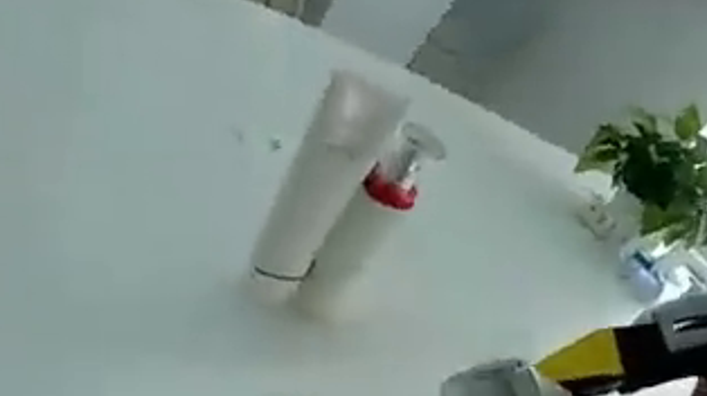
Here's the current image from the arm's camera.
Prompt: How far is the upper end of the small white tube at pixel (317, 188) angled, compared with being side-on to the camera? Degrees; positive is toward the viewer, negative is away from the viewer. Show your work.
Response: Ends: upper (378, 82); lower (263, 296)
Axis, lower to upper (right, down, forward): (0.47, -0.79, -0.41)
Result: 27

